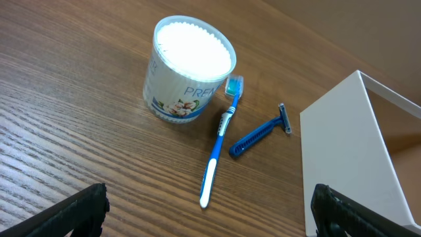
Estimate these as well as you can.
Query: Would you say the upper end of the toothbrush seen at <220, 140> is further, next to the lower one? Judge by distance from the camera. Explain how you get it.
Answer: Ends: upper <239, 75>; lower <199, 207>
Axis, lower to upper (right, down, forward): [0.27, -0.73, 0.62]
Result: yes
